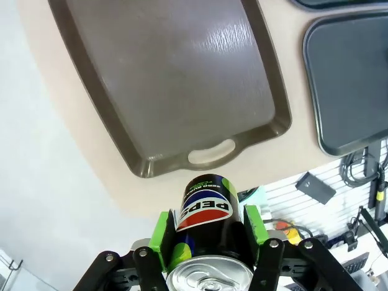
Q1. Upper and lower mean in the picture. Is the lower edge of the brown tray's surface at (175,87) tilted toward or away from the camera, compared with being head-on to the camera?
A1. away from the camera

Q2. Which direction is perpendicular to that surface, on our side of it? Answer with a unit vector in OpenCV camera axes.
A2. [-0.02, 0.46, -0.89]

